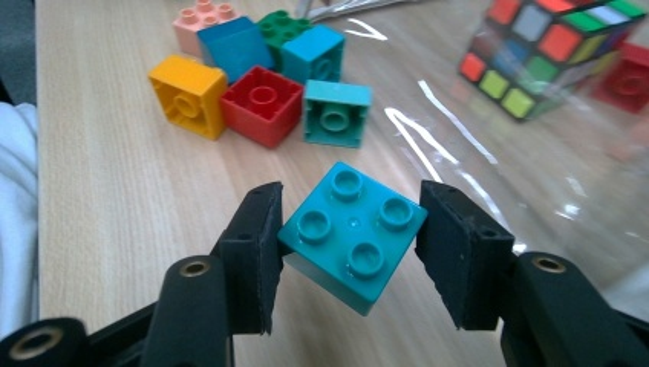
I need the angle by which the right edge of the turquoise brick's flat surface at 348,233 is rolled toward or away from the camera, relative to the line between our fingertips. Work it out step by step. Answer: Normal (right, down, forward): [0.04, -0.48, -0.87]
Line between the fingertips: [1.00, 0.01, 0.01]
Result: Away from the camera by 2 deg
